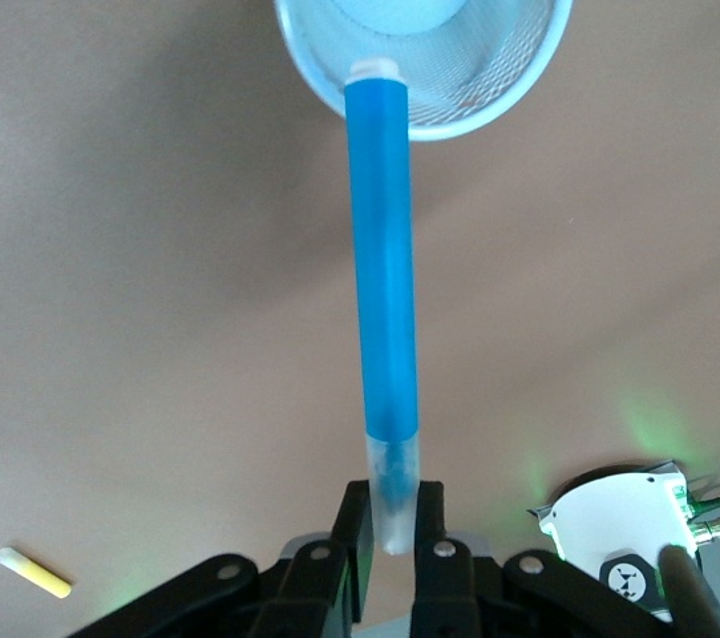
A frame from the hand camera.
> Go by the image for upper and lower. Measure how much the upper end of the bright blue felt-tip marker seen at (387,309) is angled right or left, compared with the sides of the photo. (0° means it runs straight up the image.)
Left by 3°
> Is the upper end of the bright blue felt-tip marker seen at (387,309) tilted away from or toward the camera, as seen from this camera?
Toward the camera
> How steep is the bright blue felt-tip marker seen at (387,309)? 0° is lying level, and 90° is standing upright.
27°
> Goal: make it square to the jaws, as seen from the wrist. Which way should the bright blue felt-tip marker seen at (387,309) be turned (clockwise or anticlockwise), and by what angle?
Turn it clockwise by 1°
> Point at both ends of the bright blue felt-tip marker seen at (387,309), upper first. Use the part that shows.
(376,59) and (399,553)
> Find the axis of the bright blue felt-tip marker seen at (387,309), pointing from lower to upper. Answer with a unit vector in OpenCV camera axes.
[-0.06, -0.95, -0.30]
